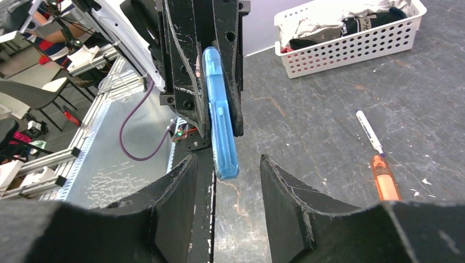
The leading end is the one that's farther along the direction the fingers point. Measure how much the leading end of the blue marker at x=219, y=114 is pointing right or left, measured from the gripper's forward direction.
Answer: left by 9°
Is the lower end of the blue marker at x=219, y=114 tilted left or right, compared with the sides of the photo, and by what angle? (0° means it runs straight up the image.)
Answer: right by 8°
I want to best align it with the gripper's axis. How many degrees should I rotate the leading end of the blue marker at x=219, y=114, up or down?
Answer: turn it down by 25°
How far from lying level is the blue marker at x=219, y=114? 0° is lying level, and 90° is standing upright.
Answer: 28°
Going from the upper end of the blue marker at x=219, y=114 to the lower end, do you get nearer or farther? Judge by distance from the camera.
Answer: nearer
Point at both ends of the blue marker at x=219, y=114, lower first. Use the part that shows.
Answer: x=229, y=178 and x=210, y=46
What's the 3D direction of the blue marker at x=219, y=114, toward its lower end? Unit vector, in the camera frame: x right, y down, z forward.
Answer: x=0.15, y=0.96, z=-0.24
